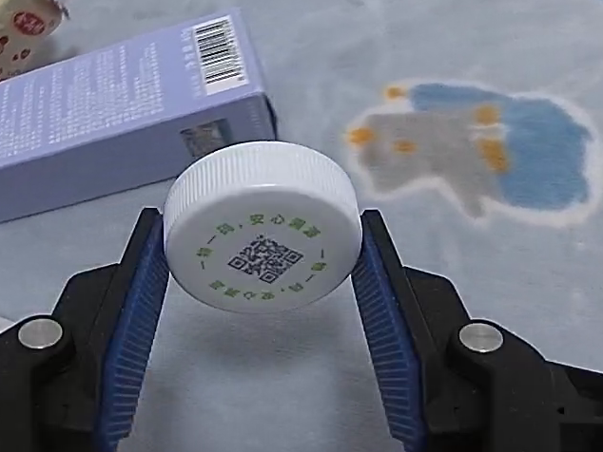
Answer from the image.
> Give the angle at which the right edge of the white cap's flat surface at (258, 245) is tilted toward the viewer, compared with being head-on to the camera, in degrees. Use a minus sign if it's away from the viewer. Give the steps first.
Normal (right, down, forward): (0.10, 0.70, -0.71)
Result: -3
